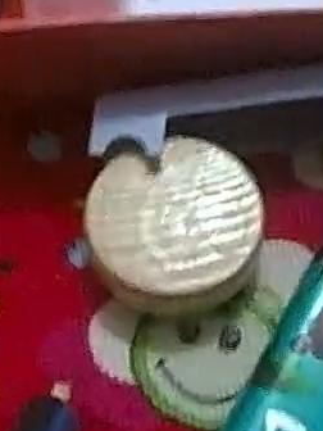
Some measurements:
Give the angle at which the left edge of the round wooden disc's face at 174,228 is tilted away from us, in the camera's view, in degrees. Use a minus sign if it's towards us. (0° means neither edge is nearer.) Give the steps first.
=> Normal (right, down, forward): [0.00, -0.43, -0.90]
Result: -1
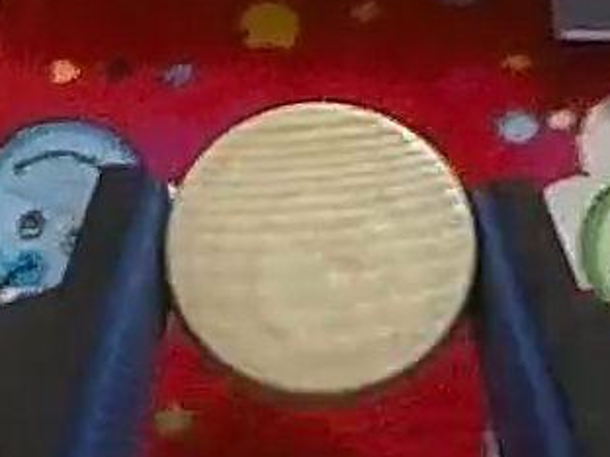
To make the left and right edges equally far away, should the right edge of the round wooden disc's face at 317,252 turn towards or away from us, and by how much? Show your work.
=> Normal (right, down, forward): [-0.01, -0.32, -0.95]
Result: 0 degrees
